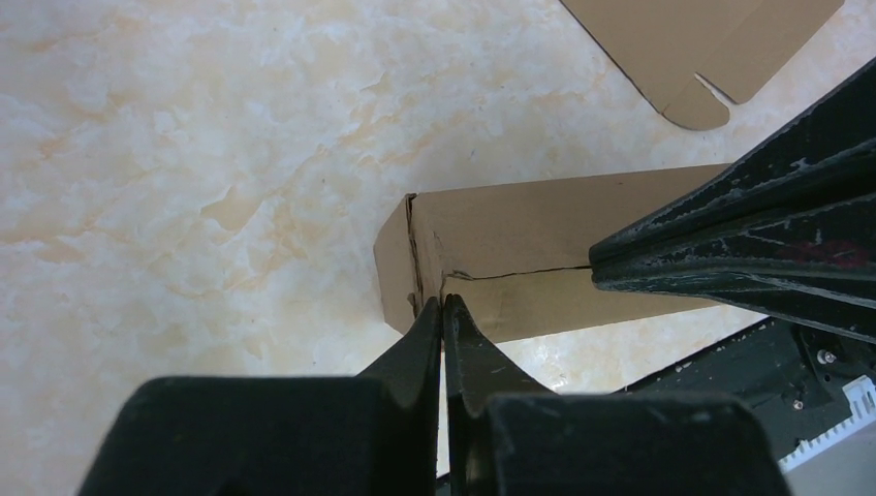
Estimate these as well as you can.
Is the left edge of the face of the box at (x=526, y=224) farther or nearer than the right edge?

nearer

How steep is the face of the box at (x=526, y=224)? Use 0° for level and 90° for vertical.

35°

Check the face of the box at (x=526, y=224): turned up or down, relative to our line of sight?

up

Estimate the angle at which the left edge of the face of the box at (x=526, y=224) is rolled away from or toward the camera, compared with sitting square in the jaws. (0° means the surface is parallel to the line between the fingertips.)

toward the camera by 6°

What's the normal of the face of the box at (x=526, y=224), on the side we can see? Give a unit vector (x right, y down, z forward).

(0.10, -0.64, -0.76)

